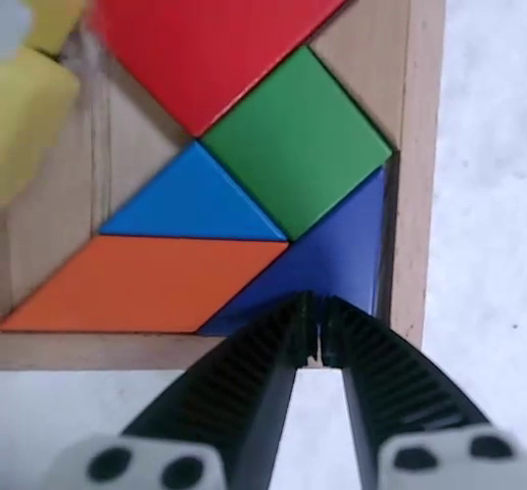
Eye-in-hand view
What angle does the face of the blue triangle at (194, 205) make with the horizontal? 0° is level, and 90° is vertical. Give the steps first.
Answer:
Normal (right, down, forward): [-0.07, 0.21, -0.97]
Up: [-0.03, 0.13, -0.99]
Result: 5 degrees
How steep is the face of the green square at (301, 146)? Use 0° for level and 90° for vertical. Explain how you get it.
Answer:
Normal (right, down, forward): [-0.06, 0.20, -0.98]
Up: [-0.03, 0.13, -0.99]
Result: 4 degrees
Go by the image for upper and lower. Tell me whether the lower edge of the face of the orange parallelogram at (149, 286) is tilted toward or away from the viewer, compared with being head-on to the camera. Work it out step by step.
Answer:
Normal (right, down, forward): [-0.04, 0.22, -0.97]
Result: away
